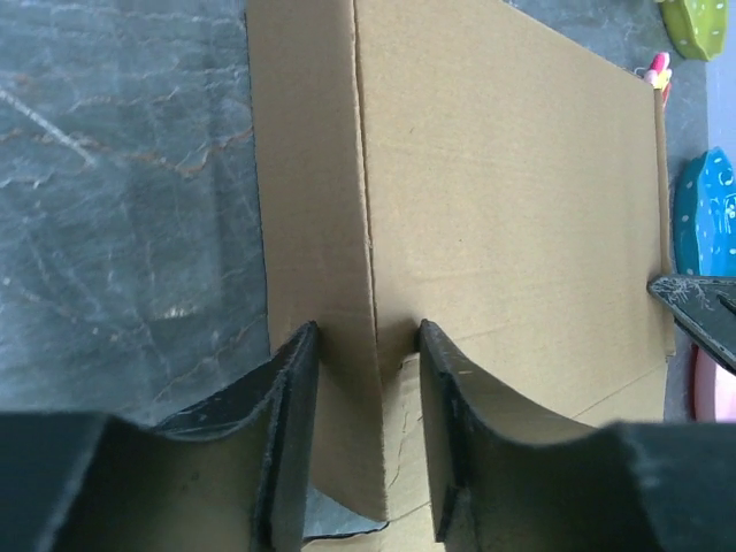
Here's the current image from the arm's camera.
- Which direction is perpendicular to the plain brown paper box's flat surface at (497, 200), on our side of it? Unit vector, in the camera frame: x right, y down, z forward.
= x=0.64, y=-0.01, z=-0.77
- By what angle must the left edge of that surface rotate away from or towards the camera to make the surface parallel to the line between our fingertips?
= Turn it away from the camera by 41 deg
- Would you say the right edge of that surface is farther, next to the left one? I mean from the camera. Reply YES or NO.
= YES
